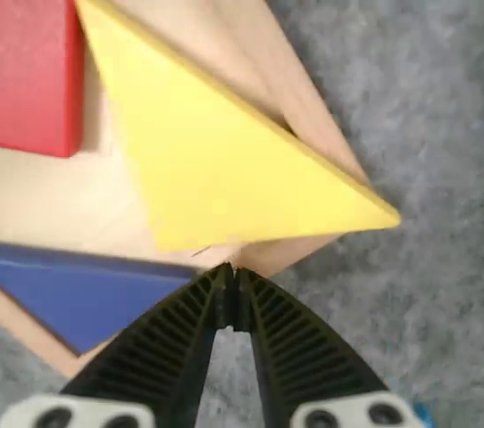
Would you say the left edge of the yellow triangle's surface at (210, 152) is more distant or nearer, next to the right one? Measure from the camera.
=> more distant
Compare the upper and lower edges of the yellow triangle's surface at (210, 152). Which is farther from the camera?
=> lower
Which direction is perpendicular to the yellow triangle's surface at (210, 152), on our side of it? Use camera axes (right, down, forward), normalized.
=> x=-0.15, y=0.45, z=-0.88
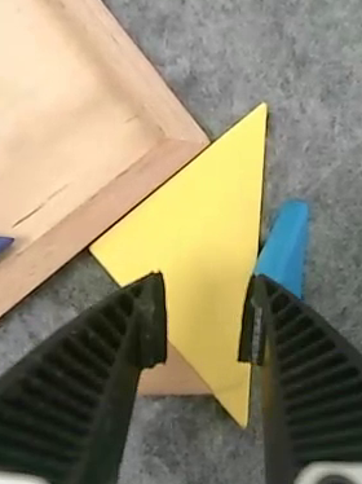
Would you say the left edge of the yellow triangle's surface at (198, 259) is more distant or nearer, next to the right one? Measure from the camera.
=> nearer
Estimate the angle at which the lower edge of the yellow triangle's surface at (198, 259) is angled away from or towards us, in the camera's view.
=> 0°
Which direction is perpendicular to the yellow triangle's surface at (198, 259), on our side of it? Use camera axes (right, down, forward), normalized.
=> x=0.20, y=-0.03, z=-0.98
